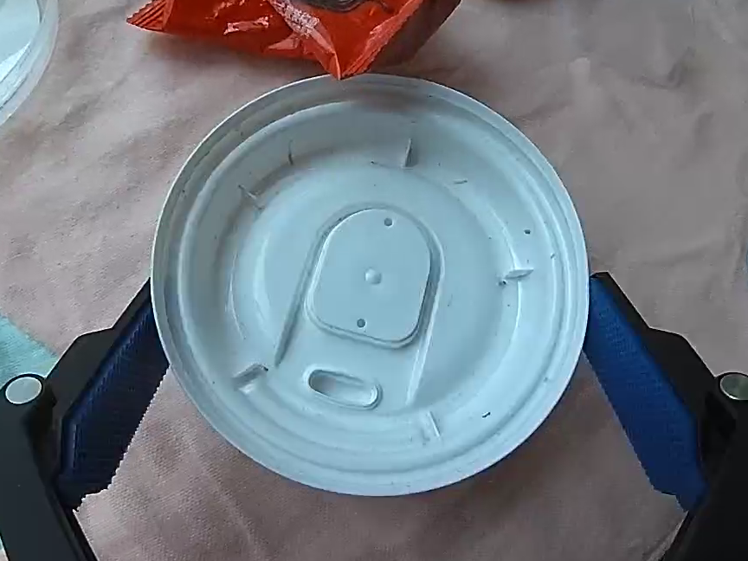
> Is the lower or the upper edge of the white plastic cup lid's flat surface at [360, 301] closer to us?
lower
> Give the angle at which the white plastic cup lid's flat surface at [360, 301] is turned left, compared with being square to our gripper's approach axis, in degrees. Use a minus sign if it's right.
-2
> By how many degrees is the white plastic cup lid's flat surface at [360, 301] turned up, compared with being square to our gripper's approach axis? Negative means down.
44
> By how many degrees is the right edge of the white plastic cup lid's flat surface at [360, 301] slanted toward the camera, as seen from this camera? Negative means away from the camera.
-1
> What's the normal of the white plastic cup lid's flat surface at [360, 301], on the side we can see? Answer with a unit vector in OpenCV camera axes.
[0.03, -0.22, -0.97]
